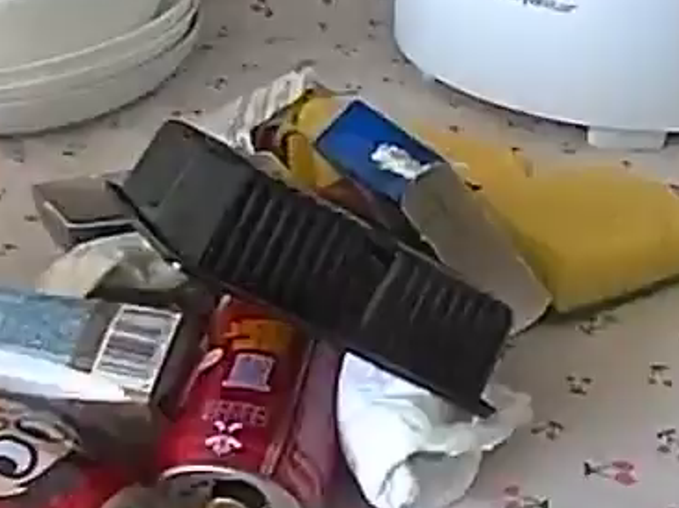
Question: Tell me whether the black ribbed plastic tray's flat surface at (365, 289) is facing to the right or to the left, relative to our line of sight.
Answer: right

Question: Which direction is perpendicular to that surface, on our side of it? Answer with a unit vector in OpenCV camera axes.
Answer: [0.50, 0.01, -0.87]

